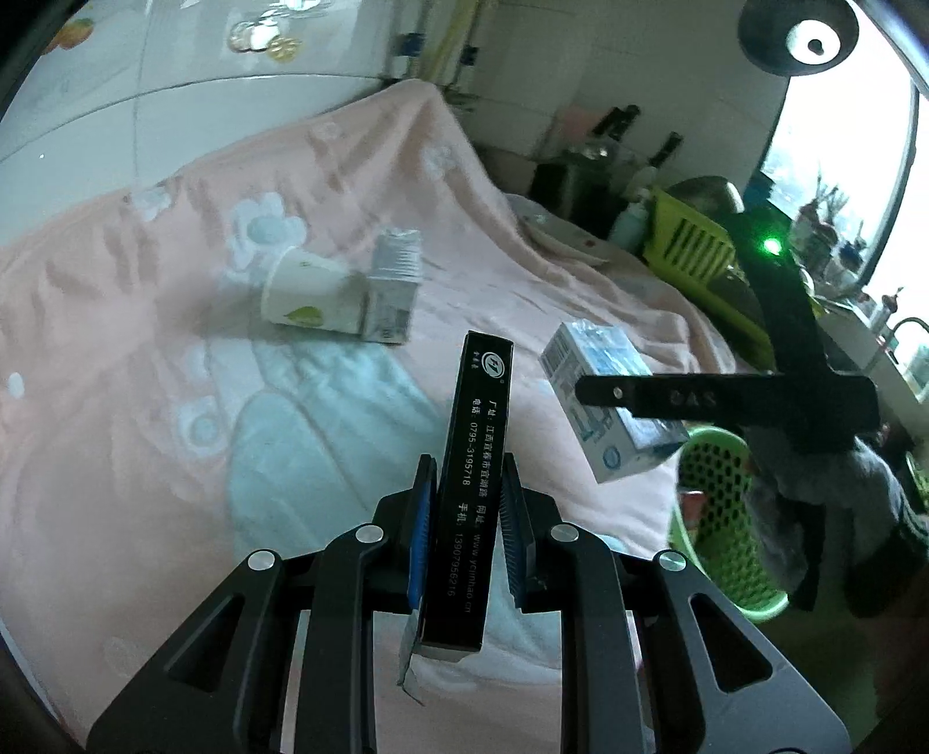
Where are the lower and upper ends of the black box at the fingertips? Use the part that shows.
(446,653) and (489,333)
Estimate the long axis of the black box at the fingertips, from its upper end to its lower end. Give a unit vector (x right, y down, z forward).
x=-0.13, y=0.84, z=-0.52
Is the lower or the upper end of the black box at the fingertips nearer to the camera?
the lower end
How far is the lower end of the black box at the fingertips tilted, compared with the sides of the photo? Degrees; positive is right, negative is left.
-8
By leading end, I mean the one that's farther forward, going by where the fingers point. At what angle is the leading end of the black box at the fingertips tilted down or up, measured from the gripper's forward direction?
43° up
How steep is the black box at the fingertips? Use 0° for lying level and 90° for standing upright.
14°
